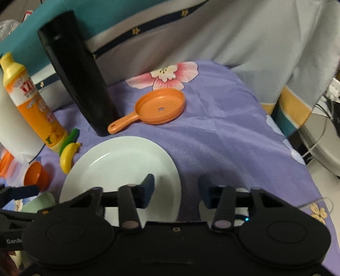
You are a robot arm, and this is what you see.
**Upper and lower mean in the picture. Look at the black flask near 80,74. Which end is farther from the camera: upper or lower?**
The lower end.

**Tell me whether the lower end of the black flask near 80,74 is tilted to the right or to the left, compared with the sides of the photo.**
To the right.

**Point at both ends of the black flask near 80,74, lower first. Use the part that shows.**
110,134 and 60,14

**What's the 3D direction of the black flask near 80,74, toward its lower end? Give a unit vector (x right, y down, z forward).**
[0.17, 0.70, 0.70]

